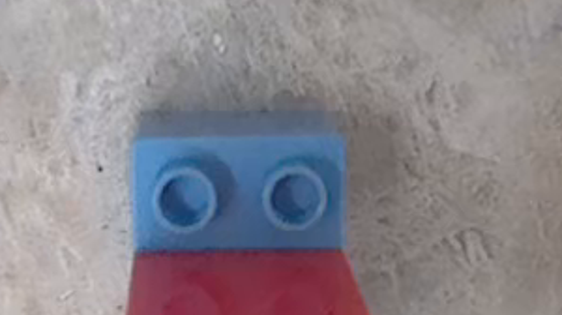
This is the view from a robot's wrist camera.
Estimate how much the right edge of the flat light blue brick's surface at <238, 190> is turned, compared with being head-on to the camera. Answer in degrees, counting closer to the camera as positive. -1
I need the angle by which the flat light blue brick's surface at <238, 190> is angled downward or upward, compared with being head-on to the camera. 13° down
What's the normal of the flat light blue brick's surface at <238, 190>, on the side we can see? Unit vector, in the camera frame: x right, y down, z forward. (0.05, 0.20, -0.98)
